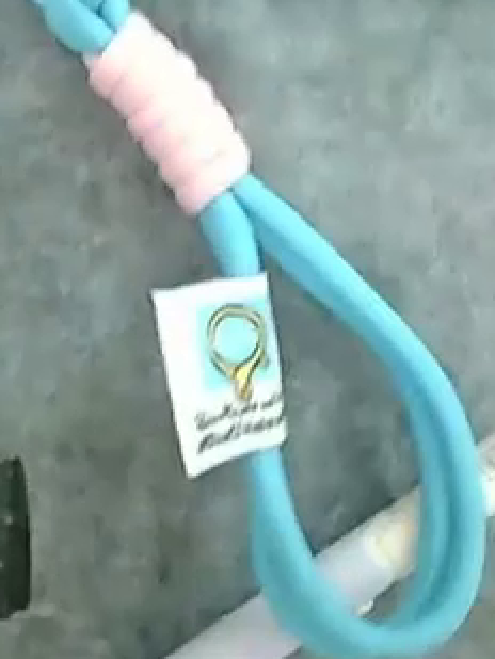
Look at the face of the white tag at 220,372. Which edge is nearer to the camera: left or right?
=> left
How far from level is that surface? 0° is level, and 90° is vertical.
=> 15 deg
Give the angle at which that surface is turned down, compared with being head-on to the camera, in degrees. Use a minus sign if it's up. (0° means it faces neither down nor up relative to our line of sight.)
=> 8
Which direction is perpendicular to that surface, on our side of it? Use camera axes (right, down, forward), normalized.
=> x=0.50, y=0.08, z=-0.87
